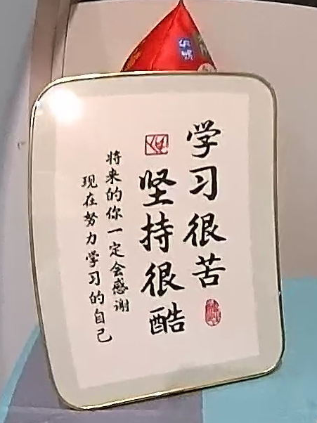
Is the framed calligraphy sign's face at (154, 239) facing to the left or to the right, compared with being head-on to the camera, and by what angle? 4 degrees right
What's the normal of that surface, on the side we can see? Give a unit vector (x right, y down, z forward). (0.07, -0.05, -1.00)
